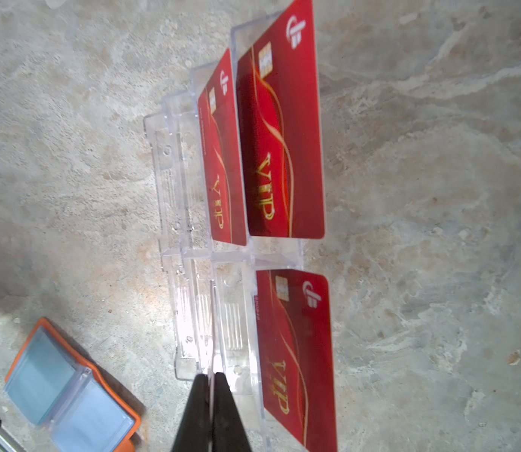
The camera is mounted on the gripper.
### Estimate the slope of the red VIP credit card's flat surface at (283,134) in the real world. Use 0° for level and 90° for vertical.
52 degrees

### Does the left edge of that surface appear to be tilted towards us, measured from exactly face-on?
No

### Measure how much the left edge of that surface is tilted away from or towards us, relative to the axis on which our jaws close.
64 degrees away from us

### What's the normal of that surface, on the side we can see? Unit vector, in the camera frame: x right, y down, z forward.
x=-0.78, y=0.16, z=-0.60

